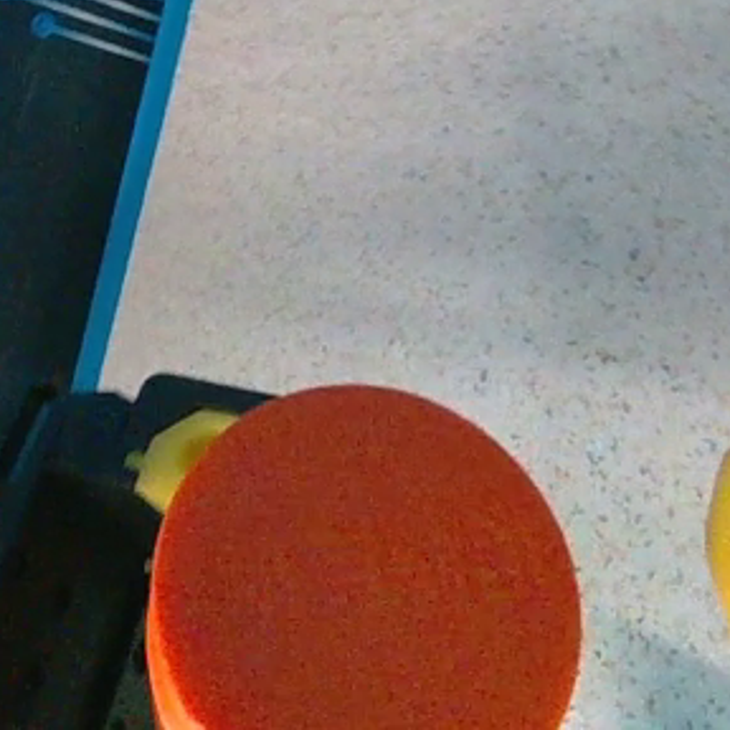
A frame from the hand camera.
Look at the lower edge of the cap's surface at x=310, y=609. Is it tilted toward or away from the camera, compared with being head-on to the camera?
toward the camera
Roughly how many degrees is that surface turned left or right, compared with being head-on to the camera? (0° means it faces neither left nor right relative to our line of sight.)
6 deg left
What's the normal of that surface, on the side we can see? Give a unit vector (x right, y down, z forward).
x=-0.06, y=-0.48, z=-0.87
